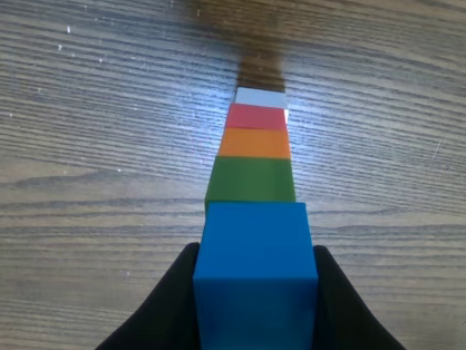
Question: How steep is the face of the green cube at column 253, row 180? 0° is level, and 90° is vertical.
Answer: 83°

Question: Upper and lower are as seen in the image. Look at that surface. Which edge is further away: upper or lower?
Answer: Upper

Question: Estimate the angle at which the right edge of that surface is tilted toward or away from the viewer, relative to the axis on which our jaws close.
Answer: Away by 4°

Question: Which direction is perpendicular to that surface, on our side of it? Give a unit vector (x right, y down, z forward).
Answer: (0.05, -0.80, -0.60)

